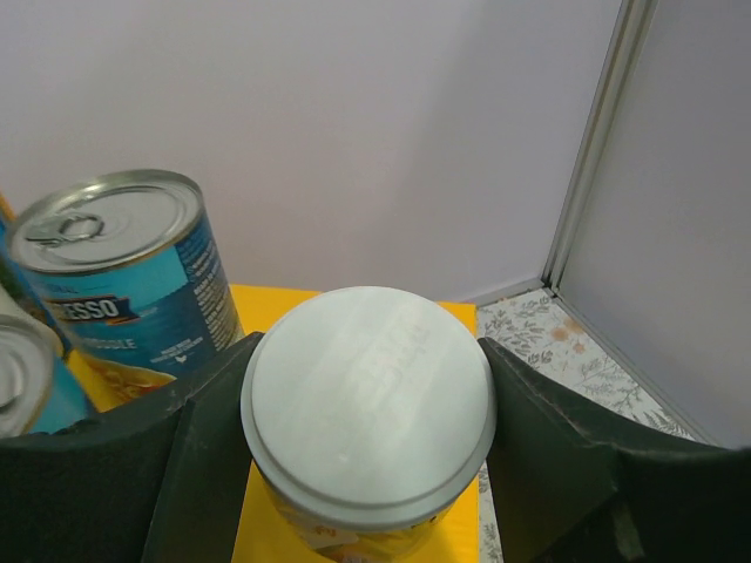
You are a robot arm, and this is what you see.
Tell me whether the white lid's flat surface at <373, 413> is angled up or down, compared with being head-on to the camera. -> Up
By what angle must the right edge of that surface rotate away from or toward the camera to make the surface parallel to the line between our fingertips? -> Turn it toward the camera by 2°
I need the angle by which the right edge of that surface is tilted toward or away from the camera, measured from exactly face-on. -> Away from the camera by 3°
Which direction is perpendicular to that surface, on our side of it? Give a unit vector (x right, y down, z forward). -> x=0.04, y=-0.66, z=-0.75
